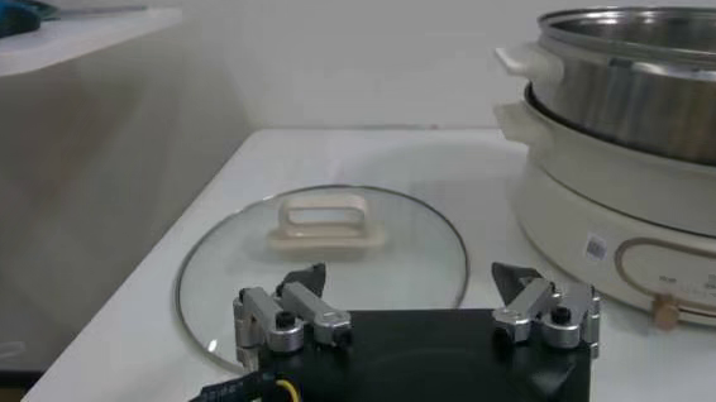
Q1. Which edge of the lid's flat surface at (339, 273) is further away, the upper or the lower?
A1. Upper

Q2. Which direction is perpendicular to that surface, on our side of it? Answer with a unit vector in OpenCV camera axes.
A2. x=-0.06, y=-0.84, z=-0.54

